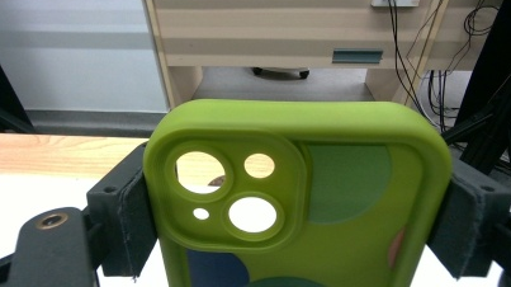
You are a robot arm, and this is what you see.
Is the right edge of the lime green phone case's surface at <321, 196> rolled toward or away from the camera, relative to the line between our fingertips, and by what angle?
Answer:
toward the camera by 2°
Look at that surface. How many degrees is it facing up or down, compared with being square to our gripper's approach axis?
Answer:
down by 7°
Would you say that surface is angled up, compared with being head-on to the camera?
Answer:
no
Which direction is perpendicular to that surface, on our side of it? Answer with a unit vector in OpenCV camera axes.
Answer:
[-0.04, 0.44, -0.90]
